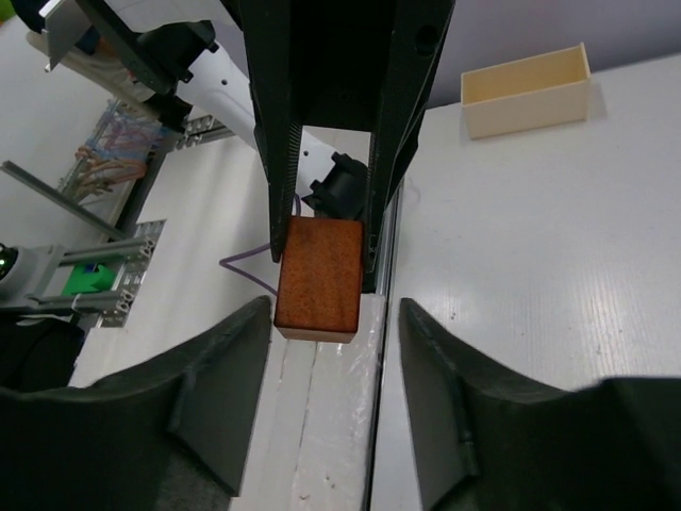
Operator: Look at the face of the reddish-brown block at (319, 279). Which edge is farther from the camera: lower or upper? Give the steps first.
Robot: Normal (right, down, forward): x=0.05, y=-0.24, z=-0.97
Result: The upper edge.
